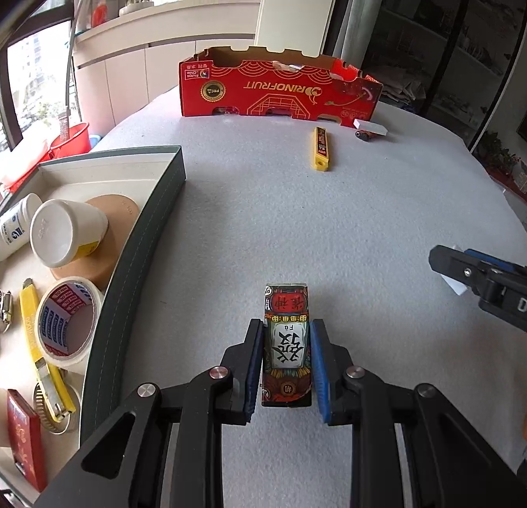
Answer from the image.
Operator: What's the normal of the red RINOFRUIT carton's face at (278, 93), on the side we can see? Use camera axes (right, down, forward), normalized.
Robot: [0.05, 0.83, -0.56]
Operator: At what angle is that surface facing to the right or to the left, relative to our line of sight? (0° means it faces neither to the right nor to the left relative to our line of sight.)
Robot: 5 degrees right.
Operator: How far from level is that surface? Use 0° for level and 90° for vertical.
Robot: 89 degrees.
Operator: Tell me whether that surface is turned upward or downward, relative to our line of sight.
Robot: Down.
